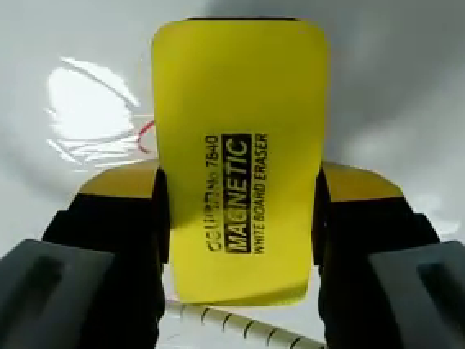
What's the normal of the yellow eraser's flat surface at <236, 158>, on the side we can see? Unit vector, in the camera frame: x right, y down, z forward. [-0.04, 0.44, -0.90]
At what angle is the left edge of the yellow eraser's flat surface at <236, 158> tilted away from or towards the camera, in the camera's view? 2° away from the camera
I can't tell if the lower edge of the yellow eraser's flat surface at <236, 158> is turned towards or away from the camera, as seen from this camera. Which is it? away from the camera
